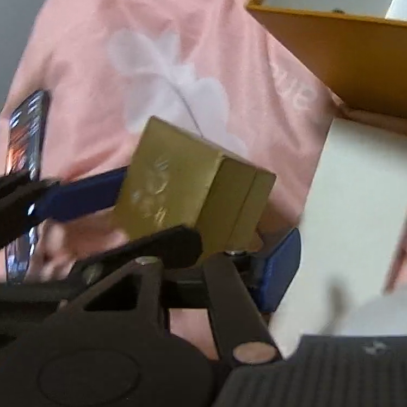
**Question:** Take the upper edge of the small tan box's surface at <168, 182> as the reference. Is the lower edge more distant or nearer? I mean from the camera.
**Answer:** nearer

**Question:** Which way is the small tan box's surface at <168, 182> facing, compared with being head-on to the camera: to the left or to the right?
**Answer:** left

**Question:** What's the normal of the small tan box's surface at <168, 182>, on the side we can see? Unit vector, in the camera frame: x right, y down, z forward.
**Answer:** [-0.61, -0.12, -0.78]

